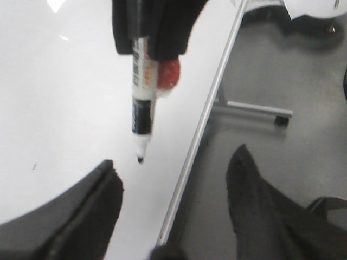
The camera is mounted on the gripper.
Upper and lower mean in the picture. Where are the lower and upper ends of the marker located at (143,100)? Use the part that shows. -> (141,162) and (145,37)
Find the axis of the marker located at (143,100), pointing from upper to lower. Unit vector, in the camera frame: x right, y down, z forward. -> [-0.09, 0.76, 0.64]
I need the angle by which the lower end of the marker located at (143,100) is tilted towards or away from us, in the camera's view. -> Away by 36 degrees
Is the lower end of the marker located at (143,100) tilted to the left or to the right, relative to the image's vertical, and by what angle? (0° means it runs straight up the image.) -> Left by 2 degrees
